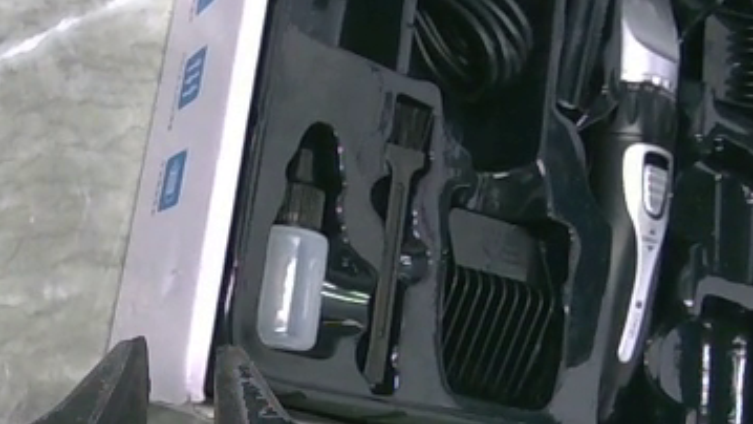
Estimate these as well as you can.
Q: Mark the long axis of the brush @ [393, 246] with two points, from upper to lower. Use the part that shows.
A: [412, 100] and [373, 390]
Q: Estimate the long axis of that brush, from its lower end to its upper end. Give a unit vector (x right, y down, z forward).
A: [0.13, -0.95, 0.27]
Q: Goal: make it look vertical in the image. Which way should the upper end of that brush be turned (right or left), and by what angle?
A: Turn it 8° left.
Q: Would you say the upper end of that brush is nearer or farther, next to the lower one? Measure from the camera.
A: Farther.
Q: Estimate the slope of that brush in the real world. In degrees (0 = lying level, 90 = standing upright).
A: 0°.
